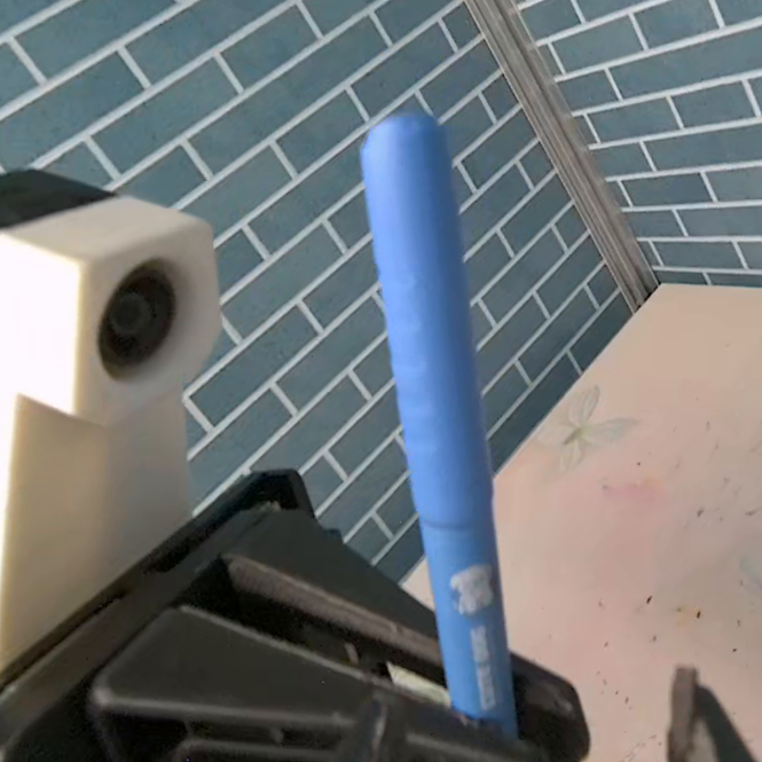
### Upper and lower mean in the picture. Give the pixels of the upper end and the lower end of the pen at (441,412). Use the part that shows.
(397,114) and (491,742)

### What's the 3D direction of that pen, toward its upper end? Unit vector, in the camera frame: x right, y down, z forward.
[-0.17, -0.88, -0.44]

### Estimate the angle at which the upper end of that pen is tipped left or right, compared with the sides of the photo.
left by 9 degrees

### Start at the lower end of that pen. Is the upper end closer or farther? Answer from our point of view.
closer

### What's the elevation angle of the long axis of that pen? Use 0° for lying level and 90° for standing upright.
66 degrees

